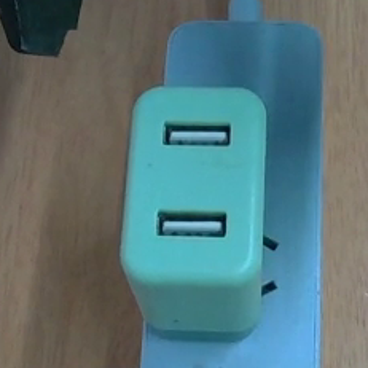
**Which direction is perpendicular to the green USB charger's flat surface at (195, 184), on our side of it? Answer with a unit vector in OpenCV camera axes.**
x=-0.08, y=-0.45, z=-0.89

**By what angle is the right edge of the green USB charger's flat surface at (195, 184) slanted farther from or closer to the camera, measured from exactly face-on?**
closer to the camera by 4°

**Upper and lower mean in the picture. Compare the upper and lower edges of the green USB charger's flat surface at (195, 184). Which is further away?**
the upper edge

